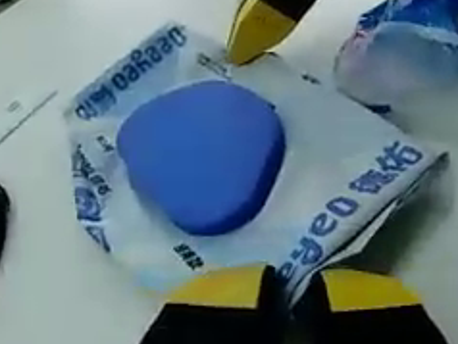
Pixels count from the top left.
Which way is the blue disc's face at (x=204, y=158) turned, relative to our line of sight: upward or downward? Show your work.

Normal (right, down, forward): (-0.38, -0.61, -0.69)
Result: Up.

